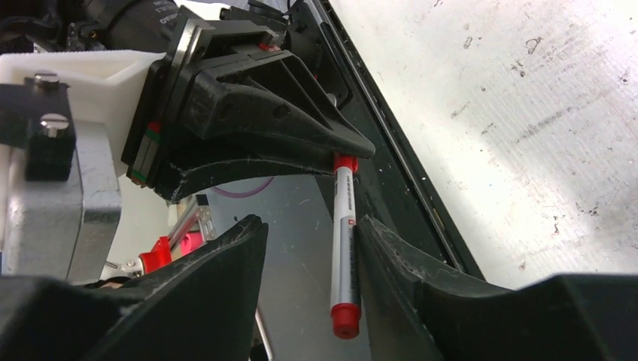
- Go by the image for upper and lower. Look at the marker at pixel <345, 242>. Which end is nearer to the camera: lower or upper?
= The lower end.
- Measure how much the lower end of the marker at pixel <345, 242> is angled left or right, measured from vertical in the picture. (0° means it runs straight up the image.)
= Right by 2 deg.
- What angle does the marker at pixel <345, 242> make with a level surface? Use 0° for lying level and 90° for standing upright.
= 36 deg.
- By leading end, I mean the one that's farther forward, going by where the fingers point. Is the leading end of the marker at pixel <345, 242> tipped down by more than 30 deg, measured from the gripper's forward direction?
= No.
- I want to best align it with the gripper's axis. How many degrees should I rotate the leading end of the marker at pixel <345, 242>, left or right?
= Turn it left by 3 deg.
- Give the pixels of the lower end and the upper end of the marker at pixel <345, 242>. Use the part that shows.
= <347, 338> and <342, 155>
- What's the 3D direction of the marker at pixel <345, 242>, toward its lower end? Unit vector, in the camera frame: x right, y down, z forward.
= x=-0.05, y=0.55, z=-0.83
